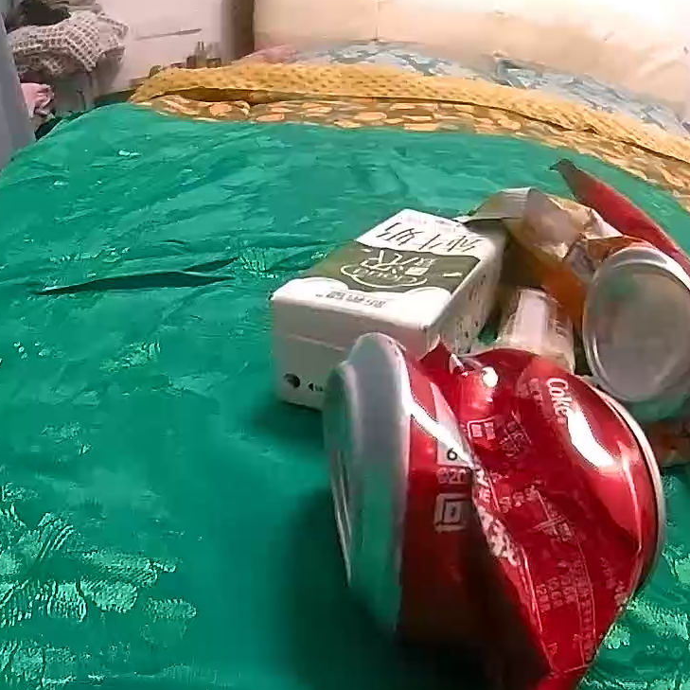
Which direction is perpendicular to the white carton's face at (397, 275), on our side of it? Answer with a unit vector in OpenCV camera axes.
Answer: (0.02, -0.87, -0.49)
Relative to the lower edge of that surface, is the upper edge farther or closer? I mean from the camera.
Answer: farther
